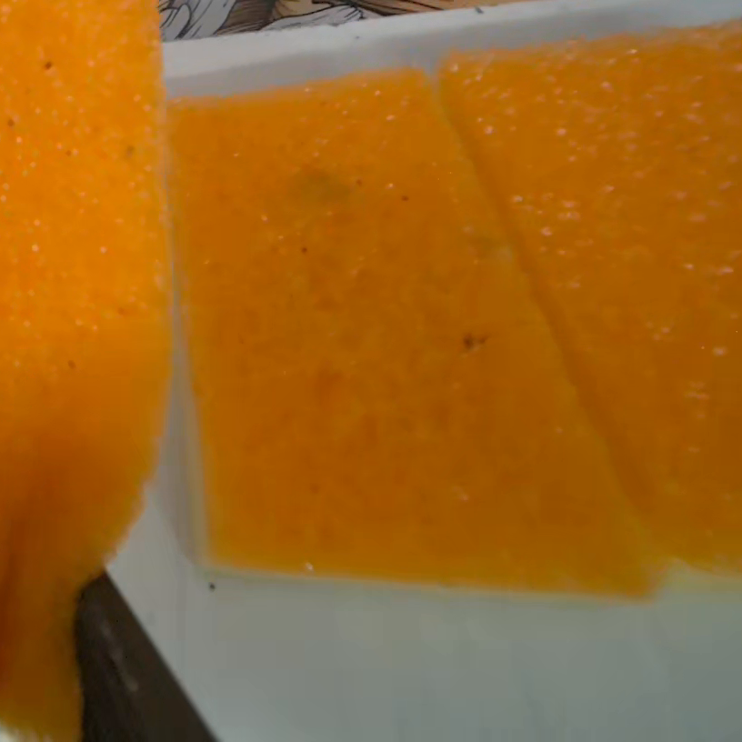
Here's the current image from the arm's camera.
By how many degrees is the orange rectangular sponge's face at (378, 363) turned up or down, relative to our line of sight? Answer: 25 degrees up
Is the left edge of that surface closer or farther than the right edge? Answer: closer
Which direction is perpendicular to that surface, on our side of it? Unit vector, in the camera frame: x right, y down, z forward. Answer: (0.23, -0.40, -0.89)
